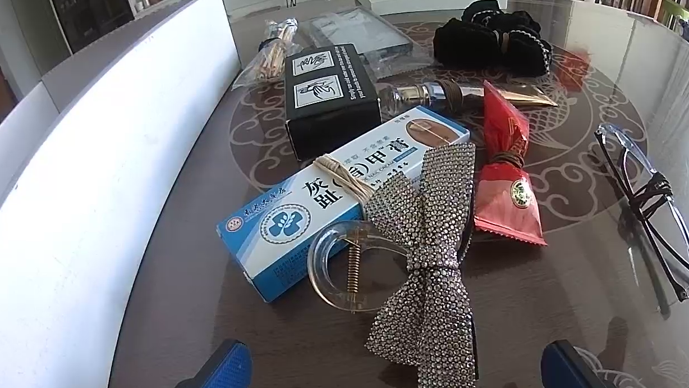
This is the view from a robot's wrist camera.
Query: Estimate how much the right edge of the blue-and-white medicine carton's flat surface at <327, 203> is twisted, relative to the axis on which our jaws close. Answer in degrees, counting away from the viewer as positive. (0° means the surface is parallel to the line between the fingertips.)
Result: -3
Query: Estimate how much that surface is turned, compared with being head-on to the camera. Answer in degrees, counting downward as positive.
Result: -44
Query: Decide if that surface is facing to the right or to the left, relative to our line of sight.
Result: Left
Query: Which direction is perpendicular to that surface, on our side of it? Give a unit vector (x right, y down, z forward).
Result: (-0.15, -0.71, -0.69)
